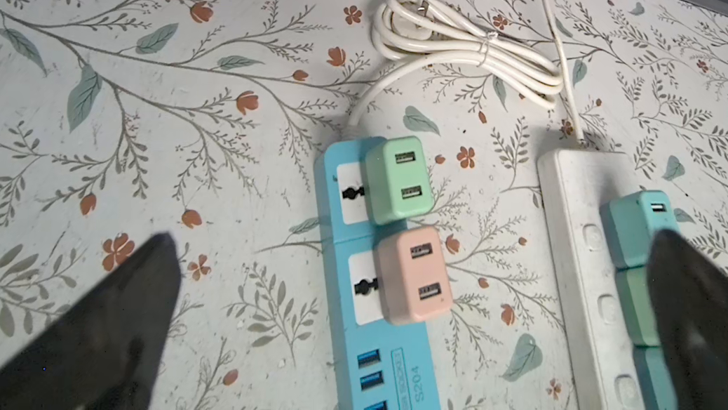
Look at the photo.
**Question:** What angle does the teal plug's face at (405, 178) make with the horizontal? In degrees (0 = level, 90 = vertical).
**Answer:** 5°

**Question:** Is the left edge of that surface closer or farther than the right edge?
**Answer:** Closer

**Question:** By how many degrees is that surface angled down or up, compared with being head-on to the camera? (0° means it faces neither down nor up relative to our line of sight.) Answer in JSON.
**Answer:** {"direction": "up", "degrees": 8}

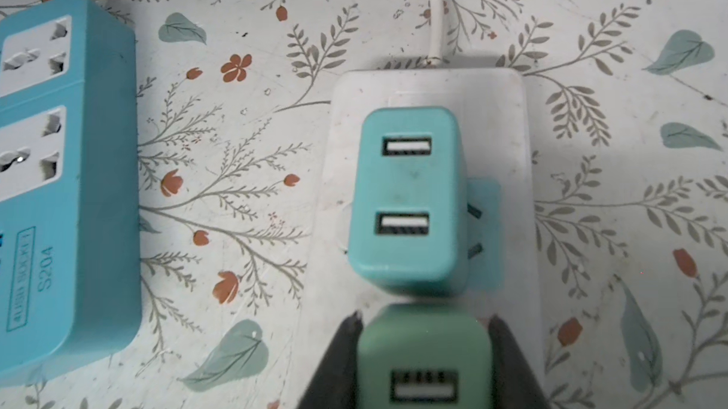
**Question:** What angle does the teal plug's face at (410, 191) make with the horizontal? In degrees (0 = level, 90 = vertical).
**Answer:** 0°

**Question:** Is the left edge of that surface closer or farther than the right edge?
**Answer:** Farther

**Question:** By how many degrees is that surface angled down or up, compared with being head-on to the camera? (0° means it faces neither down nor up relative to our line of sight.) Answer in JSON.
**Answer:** {"direction": "up", "degrees": 15}

